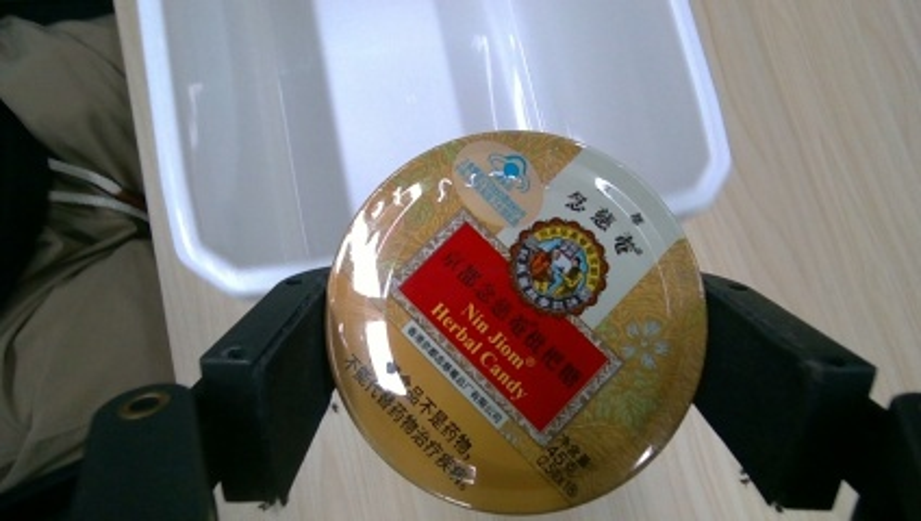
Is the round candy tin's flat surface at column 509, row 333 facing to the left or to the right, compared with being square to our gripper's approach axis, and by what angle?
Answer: 0 degrees
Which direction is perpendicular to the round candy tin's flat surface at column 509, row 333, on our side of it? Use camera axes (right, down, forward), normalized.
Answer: x=0.00, y=-0.05, z=-1.00
